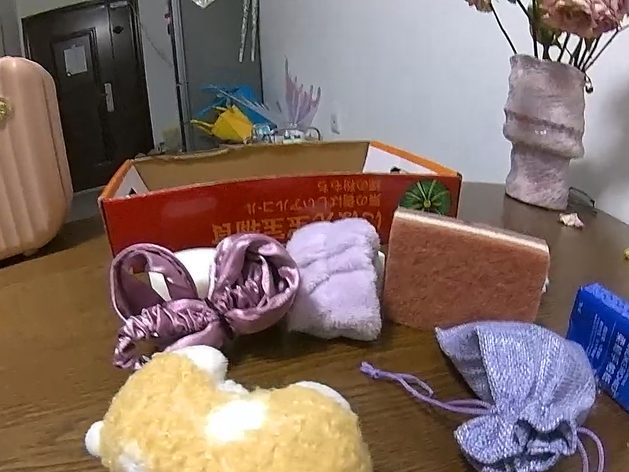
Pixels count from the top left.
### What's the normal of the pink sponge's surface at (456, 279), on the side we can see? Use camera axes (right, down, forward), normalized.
(-0.35, 0.29, -0.89)

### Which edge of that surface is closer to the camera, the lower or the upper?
Upper

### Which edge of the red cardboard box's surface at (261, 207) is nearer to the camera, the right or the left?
Left

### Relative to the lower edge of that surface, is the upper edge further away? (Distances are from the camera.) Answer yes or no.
No

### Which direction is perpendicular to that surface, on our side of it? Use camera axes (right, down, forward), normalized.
(0.28, 0.36, -0.89)

